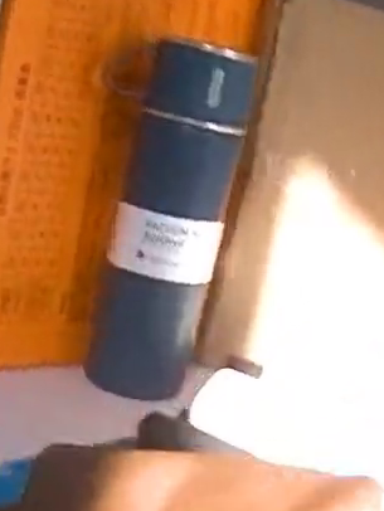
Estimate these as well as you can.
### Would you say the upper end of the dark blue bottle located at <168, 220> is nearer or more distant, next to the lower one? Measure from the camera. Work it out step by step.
Ends: upper <213, 46>; lower <126, 396>
Axis, lower to upper (right, down, forward): [0.24, -0.95, -0.22]
Result: Nearer

